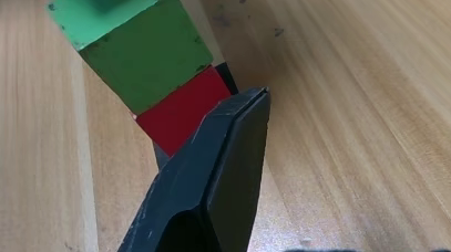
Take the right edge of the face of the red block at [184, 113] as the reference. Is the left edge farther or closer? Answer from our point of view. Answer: closer
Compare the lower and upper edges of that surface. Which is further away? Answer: lower
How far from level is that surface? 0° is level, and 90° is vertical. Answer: 88 degrees
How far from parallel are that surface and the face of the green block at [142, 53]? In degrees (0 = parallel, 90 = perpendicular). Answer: 4 degrees
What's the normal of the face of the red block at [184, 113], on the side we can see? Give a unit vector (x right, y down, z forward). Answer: [0.46, 0.62, -0.64]
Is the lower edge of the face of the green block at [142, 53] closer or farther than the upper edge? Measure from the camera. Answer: farther
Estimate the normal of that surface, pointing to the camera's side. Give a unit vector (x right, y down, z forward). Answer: [0.46, 0.56, -0.69]
